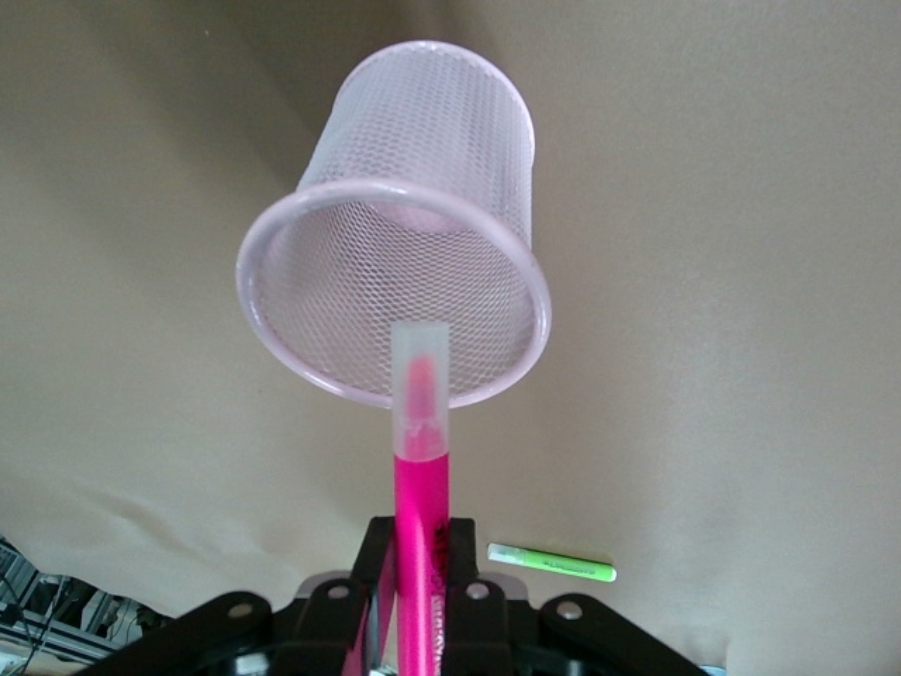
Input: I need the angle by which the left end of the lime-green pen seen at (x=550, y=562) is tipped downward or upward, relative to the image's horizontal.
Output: upward by 11°
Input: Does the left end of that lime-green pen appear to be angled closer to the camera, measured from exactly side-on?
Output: yes
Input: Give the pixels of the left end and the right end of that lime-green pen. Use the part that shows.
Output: (x=488, y=550) and (x=616, y=574)
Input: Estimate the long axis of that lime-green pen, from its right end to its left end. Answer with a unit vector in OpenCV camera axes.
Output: (-0.97, -0.23, -0.10)
